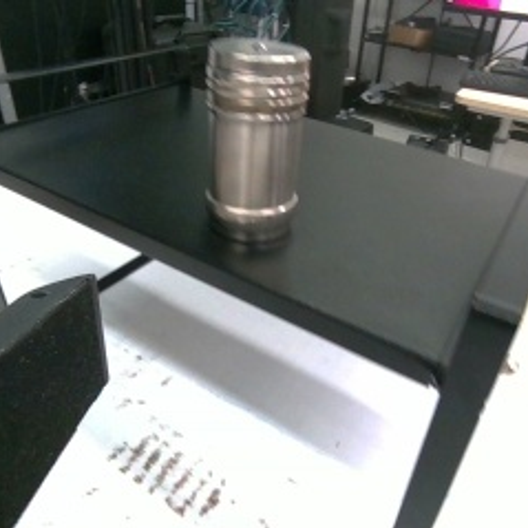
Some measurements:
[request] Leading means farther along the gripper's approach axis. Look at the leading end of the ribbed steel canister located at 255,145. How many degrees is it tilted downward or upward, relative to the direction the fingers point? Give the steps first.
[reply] Ends: lower 254,242; upper 256,40
Axis, upper to lower (right, down, forward): x=-0.02, y=0.84, z=0.55
Fingers: x=0.04, y=-0.31, z=0.95
Result: 75 degrees down
